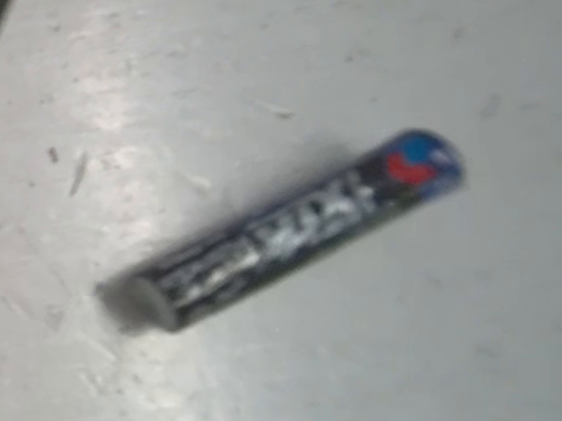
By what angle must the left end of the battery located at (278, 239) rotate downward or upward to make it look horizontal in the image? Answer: turn it 27 deg upward
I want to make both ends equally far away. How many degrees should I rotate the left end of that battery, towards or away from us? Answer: turn it 34 deg away from us
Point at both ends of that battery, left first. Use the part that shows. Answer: (138, 311) and (454, 148)
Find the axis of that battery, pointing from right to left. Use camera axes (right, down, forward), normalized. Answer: x=-0.70, y=0.44, z=-0.57
